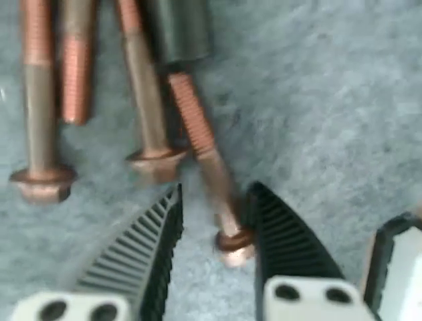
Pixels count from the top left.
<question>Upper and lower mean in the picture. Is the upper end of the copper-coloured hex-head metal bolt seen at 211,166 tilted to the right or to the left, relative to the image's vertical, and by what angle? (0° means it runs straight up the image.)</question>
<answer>Left by 19°</answer>
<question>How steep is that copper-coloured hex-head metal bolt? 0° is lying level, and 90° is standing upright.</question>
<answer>2°</answer>
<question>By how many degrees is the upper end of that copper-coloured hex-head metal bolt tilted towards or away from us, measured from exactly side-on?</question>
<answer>Towards by 20°</answer>
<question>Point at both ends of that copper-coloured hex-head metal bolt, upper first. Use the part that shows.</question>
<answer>178,71 and 245,262</answer>
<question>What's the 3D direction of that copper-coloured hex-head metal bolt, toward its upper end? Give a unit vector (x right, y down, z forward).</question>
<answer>[-0.31, -0.90, -0.29]</answer>
